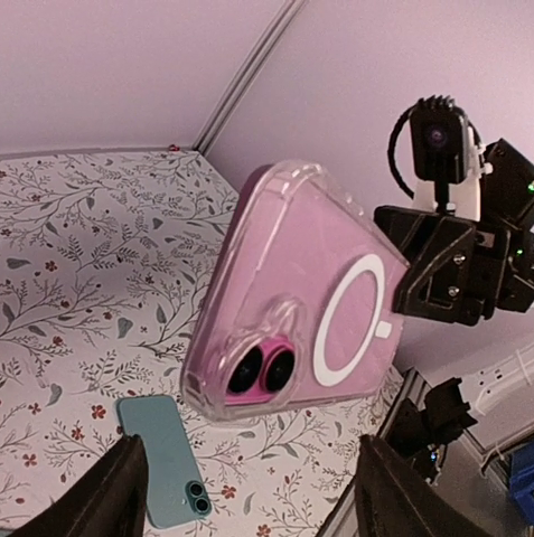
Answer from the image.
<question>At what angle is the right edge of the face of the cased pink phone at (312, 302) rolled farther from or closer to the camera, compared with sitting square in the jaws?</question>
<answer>47 deg farther</answer>
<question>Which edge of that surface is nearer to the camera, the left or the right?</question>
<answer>Left</answer>
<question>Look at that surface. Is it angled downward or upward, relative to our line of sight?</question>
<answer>Down</answer>
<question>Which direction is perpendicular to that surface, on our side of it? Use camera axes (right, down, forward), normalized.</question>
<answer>[0.75, 0.26, -0.61]</answer>
